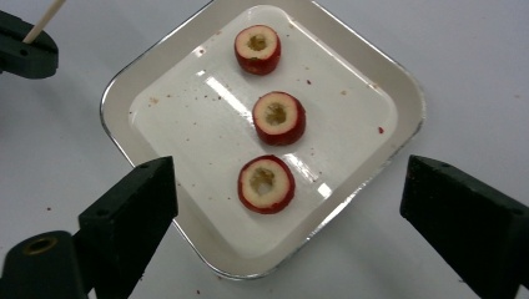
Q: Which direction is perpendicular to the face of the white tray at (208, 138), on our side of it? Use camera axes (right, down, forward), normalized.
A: x=-0.10, y=-0.29, z=-0.95
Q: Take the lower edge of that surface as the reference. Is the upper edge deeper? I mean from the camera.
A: Yep.
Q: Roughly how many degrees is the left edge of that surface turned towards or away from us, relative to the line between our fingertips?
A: Away by 6 degrees.
